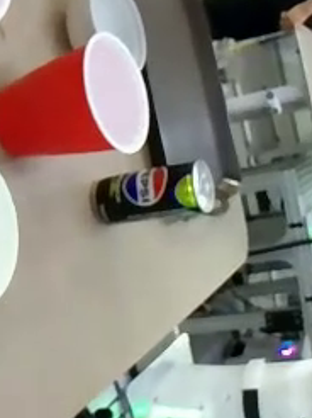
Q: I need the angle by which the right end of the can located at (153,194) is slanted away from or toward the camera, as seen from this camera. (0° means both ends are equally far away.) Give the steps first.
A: Ends: right (214,185); left (92,203)
Axis, left to right (right, down, forward): (0.91, -0.13, -0.40)
Result: Toward the camera by 24°
